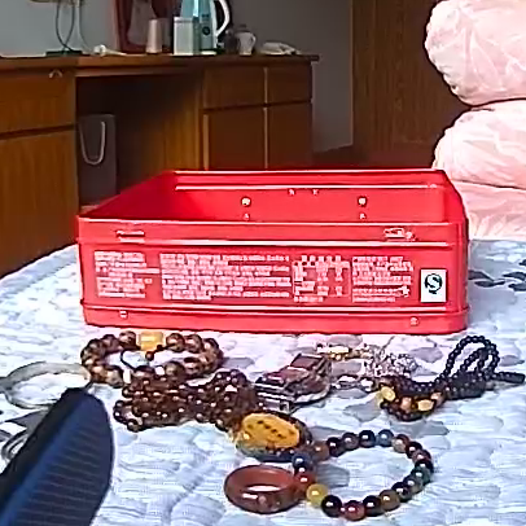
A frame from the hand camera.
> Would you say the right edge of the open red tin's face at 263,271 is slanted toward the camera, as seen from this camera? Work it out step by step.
Normal (right, down, forward): [-0.16, 0.24, -0.96]
Result: Yes
